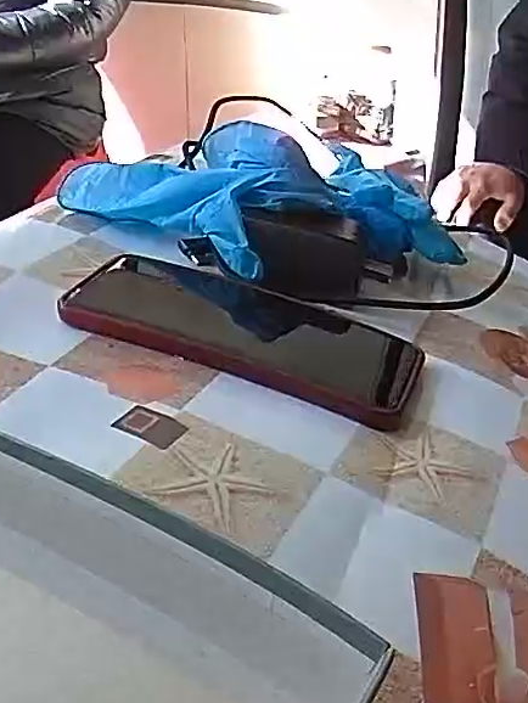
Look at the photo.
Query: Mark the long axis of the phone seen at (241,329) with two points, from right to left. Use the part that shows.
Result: (414,394) and (63,282)
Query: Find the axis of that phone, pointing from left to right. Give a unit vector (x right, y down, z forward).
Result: [0.93, 0.29, -0.21]
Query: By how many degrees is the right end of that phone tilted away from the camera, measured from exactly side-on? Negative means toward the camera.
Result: -15
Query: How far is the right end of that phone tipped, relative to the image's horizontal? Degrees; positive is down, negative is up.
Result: 18
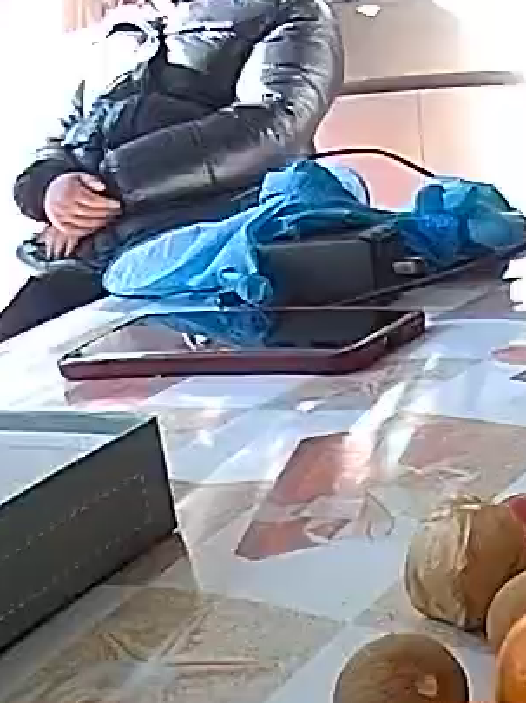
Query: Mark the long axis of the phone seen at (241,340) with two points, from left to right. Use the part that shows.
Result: (59,355) and (423,338)
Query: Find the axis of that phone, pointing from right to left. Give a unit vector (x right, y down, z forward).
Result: [-0.88, 0.01, 0.47]
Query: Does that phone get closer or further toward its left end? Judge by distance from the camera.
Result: Further
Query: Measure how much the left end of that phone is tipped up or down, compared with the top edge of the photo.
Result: Down by 3 deg
